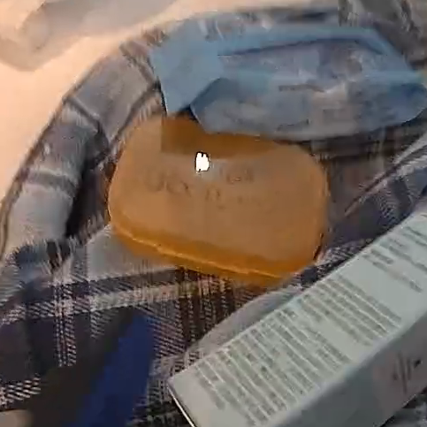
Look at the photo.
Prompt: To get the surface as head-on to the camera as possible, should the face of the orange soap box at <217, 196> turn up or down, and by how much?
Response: Turn it down by 28 degrees.

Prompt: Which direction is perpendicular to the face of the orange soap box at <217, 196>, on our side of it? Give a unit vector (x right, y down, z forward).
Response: [0.06, -0.44, -0.90]

